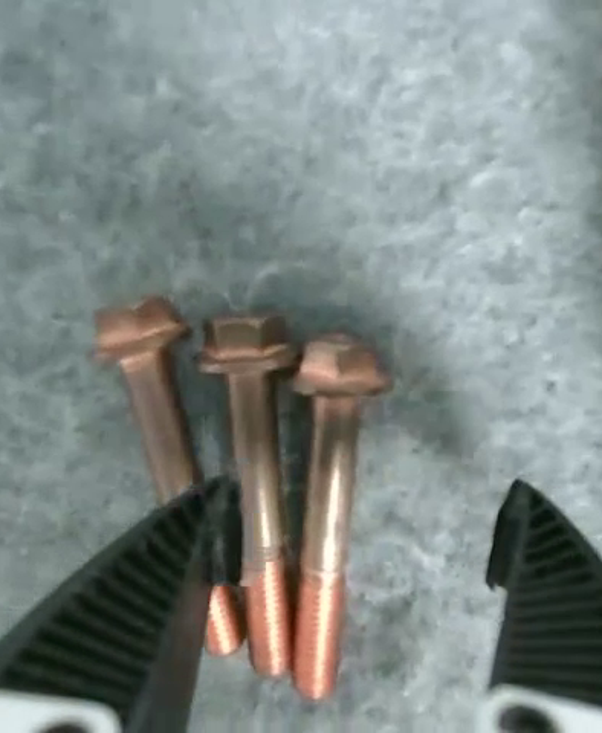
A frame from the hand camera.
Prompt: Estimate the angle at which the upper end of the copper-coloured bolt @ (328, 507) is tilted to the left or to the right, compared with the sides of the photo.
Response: 6 degrees right

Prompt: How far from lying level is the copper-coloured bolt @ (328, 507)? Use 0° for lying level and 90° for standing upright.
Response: 3 degrees

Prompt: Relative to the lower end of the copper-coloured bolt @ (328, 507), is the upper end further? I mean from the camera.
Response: no

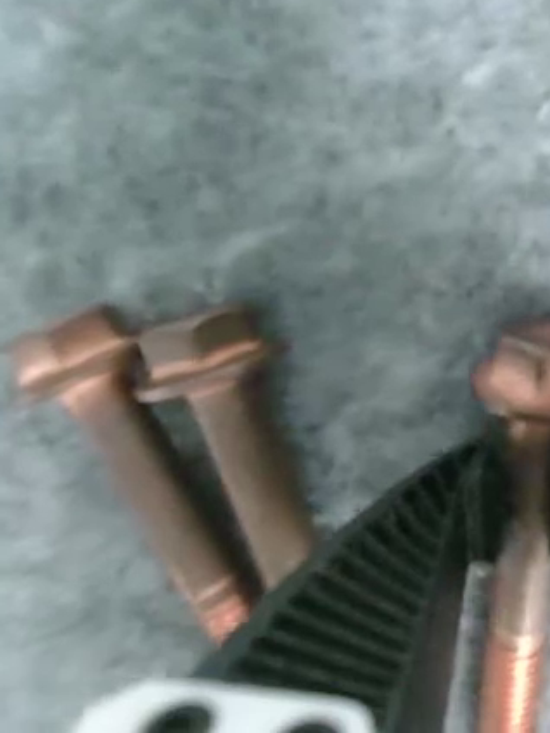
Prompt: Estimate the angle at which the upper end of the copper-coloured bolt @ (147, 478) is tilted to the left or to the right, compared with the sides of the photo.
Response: 30 degrees left

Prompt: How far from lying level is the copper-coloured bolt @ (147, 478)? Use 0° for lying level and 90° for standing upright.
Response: 2 degrees

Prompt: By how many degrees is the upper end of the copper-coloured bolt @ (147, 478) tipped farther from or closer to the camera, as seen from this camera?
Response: 5 degrees closer

